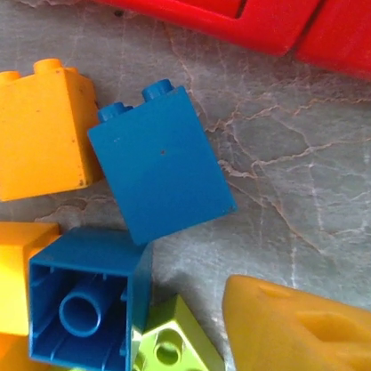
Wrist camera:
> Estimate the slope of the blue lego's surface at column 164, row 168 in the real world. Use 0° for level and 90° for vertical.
2 deg
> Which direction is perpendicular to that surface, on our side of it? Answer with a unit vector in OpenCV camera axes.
[-0.07, 0.13, -0.99]
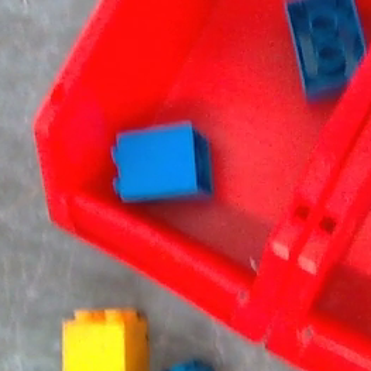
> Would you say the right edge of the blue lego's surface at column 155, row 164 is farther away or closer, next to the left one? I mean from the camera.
closer
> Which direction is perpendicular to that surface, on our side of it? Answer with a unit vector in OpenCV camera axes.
[-0.29, -0.17, -0.94]
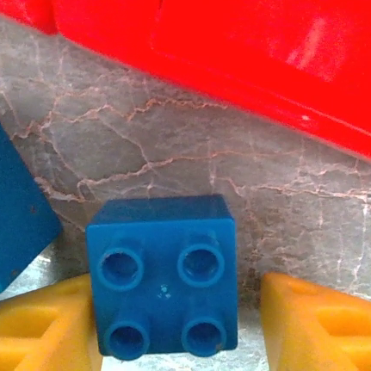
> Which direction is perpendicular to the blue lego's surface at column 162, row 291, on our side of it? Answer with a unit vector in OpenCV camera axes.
[0.00, 0.20, -0.98]
